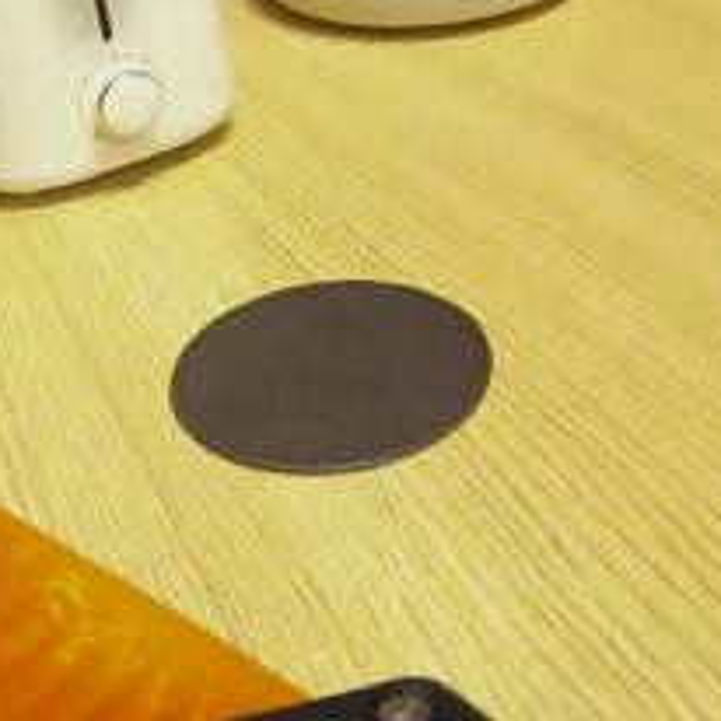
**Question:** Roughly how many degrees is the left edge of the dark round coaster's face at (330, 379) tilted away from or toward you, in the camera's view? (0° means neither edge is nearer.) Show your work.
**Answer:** Normal (right, down, forward): (0.03, -0.77, -0.64)
Result: 2 deg toward me.

